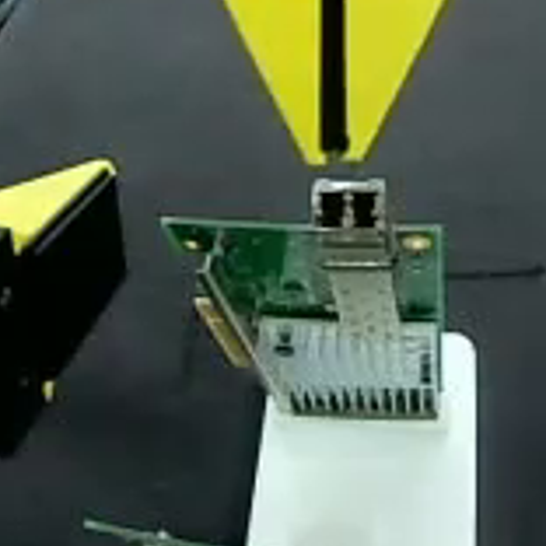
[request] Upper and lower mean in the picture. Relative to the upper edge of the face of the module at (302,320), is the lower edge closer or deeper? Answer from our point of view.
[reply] deeper
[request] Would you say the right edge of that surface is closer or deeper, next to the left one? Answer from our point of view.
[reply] closer
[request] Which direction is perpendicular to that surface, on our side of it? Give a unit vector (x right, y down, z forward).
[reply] [-0.18, 0.85, -0.49]
